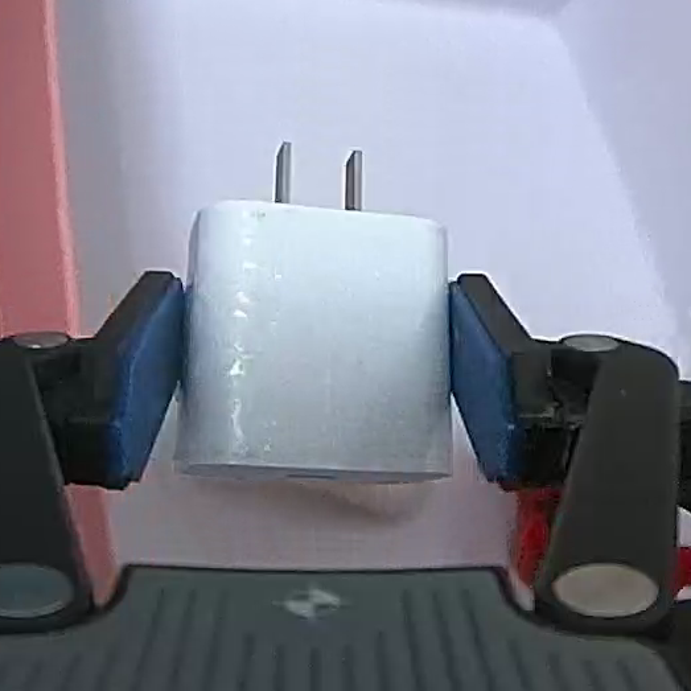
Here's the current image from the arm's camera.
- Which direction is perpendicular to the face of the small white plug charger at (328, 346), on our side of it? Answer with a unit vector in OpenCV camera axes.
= x=0.20, y=-0.15, z=-0.97
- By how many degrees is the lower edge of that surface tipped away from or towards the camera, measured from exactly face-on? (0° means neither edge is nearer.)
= towards the camera by 9°
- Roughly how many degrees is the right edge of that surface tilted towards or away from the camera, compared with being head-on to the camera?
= away from the camera by 11°
